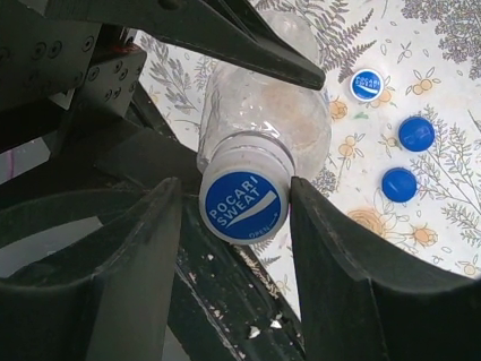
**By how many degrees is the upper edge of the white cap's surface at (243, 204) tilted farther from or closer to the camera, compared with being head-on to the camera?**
Closer to the camera by 27°.

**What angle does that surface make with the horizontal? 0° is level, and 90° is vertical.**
14°.

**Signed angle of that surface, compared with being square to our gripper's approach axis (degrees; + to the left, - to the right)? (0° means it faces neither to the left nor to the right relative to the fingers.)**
12

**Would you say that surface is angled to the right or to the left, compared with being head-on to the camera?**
To the left.

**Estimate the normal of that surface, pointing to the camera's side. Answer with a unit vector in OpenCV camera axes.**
[-0.18, 0.41, -0.90]

